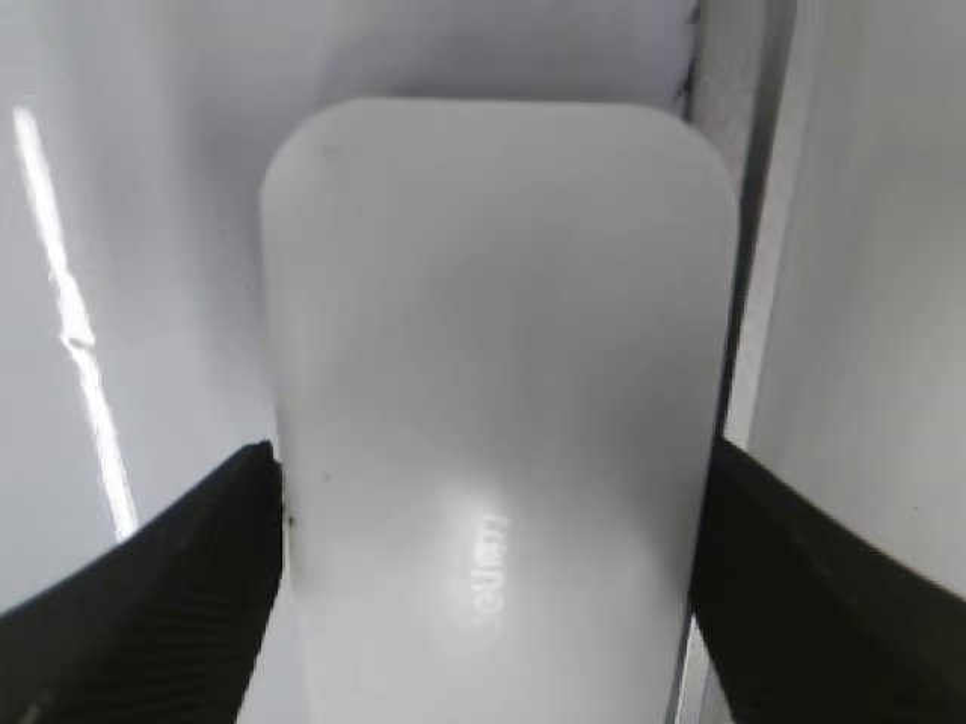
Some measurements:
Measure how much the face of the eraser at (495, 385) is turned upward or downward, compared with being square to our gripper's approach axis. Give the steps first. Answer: Normal (right, down, forward): (-0.01, 0.35, -0.93)
Fingers: (-0.02, -0.45, 0.89)
Result: Up by 6°.
